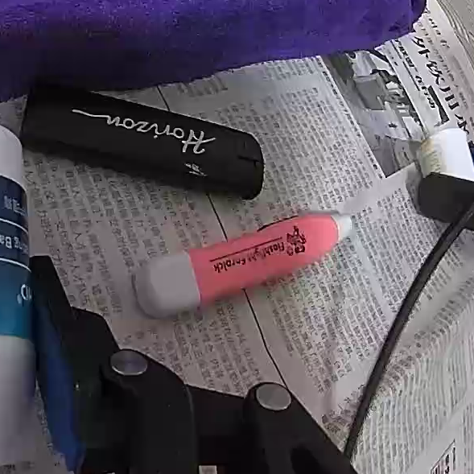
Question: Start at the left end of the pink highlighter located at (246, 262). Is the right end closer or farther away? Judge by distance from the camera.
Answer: Farther away

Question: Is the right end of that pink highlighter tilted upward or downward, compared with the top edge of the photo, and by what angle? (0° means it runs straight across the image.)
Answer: 21 degrees up

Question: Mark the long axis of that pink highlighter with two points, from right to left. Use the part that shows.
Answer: (351, 218) and (137, 300)

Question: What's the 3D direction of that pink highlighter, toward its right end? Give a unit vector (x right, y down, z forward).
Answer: x=0.75, y=-0.23, z=0.62

